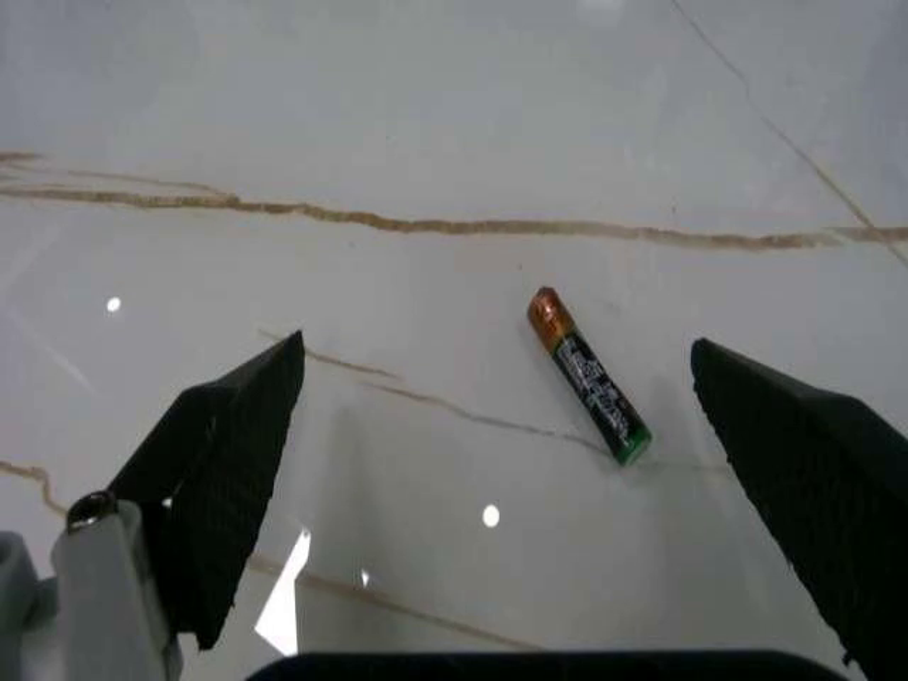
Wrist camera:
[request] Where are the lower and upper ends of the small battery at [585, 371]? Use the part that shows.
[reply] [640, 453] and [533, 295]
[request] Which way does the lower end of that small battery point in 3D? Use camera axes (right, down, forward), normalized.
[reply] [0.49, 0.69, -0.53]
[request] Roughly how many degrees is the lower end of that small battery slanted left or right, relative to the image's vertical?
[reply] Right by 34 degrees.
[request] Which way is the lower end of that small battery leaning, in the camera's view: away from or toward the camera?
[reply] Toward.
